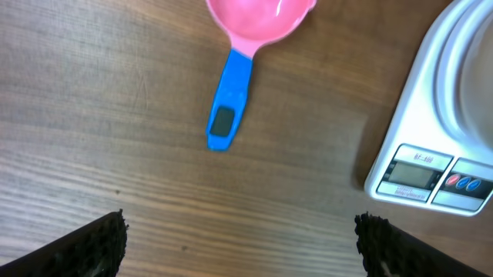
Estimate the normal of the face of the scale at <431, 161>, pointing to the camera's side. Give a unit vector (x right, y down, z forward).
(0.16, 0.34, -0.93)

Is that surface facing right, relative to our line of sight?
Yes.

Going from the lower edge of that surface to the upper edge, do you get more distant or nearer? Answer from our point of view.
Nearer.

